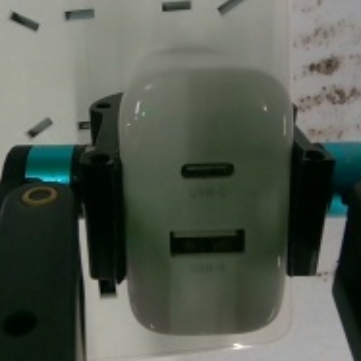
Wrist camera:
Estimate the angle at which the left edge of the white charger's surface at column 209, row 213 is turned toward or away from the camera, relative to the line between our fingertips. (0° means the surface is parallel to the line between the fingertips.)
0°
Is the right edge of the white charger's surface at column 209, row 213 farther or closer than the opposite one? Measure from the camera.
farther
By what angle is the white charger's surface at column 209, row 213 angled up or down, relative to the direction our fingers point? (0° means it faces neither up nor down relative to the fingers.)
8° up
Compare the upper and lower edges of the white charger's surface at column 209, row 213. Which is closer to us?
upper
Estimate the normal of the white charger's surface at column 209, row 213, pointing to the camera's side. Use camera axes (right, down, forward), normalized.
[0.07, 0.29, -0.96]
